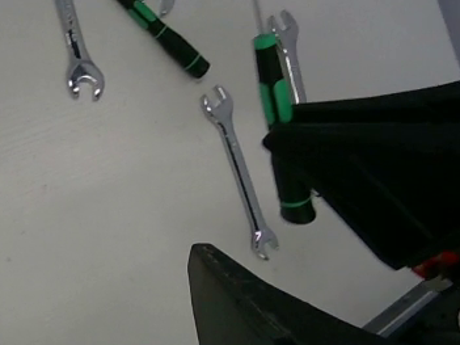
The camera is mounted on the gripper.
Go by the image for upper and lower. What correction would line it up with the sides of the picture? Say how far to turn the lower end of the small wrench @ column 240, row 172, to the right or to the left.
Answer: Turn it 19 deg to the left
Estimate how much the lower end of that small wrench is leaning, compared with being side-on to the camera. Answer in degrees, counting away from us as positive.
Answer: 6
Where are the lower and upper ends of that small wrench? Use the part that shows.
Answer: column 270, row 258 and column 211, row 87
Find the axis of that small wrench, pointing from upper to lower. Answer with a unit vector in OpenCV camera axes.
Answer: (0.32, 0.94, 0.09)
